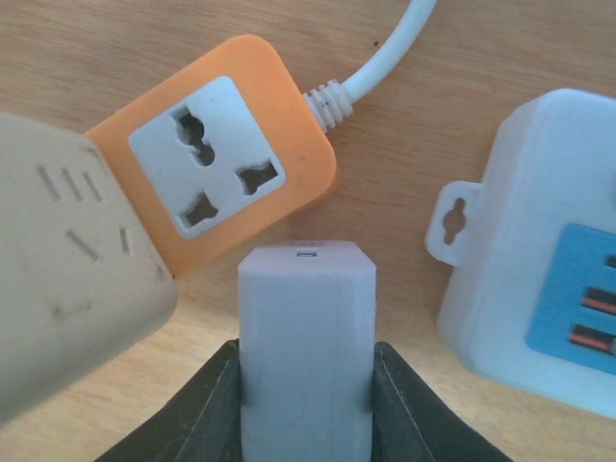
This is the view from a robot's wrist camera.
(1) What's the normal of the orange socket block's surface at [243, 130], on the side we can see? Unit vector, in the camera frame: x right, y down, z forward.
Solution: [-0.07, 0.05, -1.00]
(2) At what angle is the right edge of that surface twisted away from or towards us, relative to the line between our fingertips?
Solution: Towards us by 4°
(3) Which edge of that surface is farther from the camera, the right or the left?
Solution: The left edge
